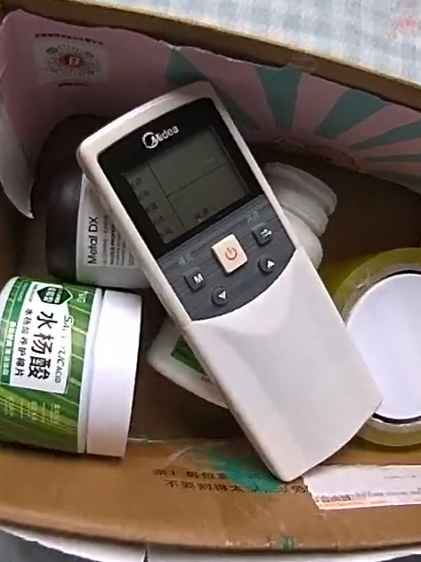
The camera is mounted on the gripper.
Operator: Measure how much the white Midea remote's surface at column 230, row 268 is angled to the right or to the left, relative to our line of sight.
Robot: 16° right.
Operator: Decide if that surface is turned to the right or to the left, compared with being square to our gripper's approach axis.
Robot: Right.
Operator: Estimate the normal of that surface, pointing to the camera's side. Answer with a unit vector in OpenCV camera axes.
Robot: x=0.24, y=0.10, z=-0.96
